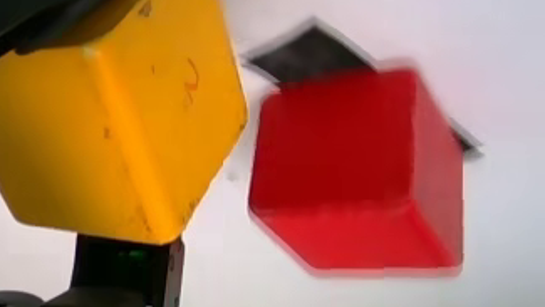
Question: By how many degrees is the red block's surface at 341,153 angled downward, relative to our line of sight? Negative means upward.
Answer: -32

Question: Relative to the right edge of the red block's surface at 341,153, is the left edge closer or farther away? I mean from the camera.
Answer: farther away

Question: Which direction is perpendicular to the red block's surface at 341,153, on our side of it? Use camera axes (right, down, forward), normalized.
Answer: (-0.43, -0.49, -0.75)

